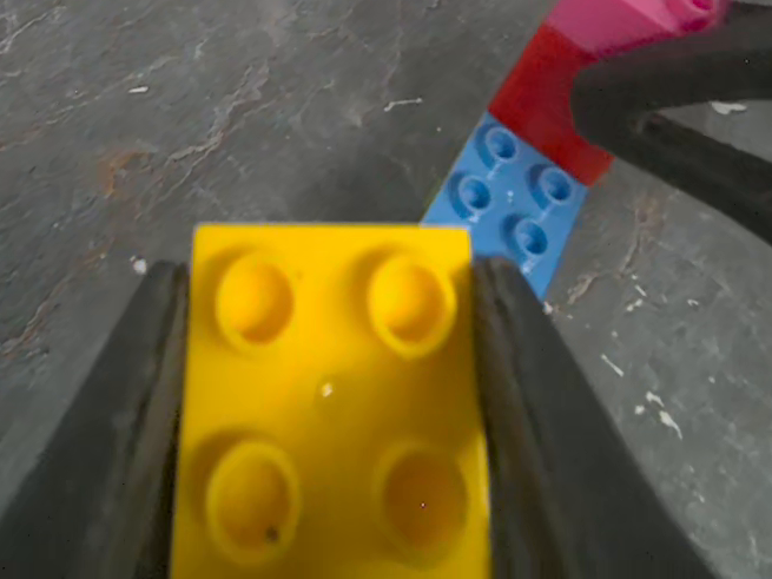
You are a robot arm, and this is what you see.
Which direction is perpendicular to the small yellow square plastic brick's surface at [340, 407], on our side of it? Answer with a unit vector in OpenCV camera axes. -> (0.11, -0.15, -0.98)
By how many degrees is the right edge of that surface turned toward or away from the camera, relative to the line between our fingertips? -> 3 degrees away from the camera.
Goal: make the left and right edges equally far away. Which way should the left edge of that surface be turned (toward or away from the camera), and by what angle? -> Turn it 3 degrees away from the camera.
